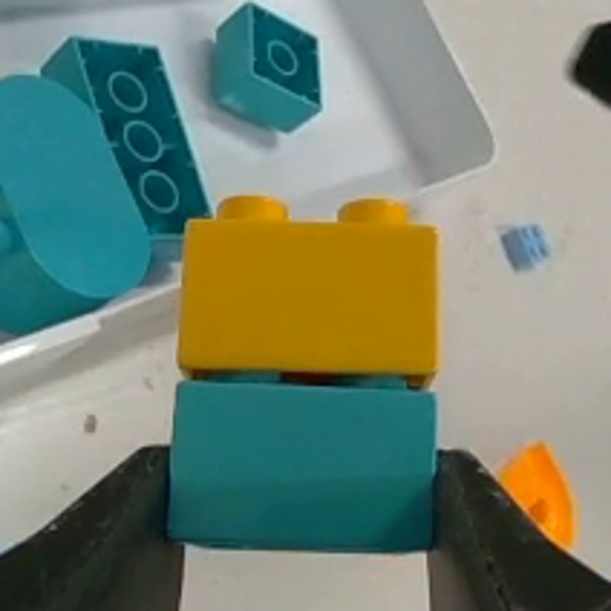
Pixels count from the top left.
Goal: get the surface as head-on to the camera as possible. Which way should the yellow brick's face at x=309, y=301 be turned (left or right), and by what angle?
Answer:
turn it right by 1 degree
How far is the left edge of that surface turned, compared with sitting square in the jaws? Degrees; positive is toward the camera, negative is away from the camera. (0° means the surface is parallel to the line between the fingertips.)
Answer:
2
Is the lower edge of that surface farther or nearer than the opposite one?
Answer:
nearer
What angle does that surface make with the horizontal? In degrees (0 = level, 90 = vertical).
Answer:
43 degrees
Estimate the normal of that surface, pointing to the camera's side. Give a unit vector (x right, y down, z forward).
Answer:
(-0.02, -0.25, -0.97)
